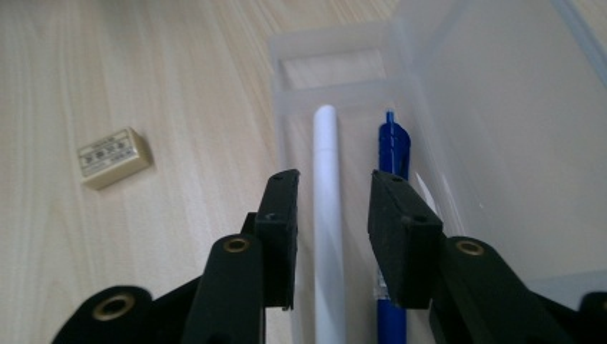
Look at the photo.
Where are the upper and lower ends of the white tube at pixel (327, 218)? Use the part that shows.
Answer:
(324, 105) and (330, 343)
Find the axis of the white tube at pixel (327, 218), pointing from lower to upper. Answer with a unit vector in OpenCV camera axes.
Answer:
[0.00, -0.92, 0.38]
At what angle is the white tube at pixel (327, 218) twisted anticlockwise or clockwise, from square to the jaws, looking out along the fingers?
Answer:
0 deg.
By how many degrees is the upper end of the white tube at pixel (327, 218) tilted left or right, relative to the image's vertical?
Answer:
2 deg left.
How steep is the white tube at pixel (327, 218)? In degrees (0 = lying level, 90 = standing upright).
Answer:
1 deg.
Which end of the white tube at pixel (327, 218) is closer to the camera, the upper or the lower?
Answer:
Lower.
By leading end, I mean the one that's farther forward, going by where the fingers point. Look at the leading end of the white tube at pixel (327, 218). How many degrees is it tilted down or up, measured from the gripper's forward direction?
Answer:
51 deg up.
